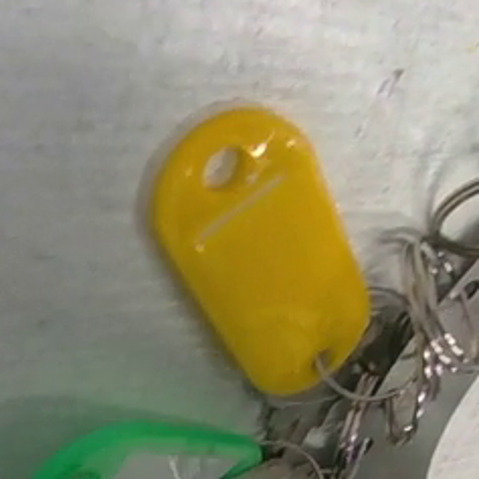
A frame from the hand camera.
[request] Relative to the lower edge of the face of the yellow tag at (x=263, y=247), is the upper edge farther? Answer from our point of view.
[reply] no
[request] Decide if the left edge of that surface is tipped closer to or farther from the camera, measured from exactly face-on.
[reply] closer
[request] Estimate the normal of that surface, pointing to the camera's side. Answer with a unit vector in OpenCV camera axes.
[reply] x=0.46, y=0.44, z=-0.77
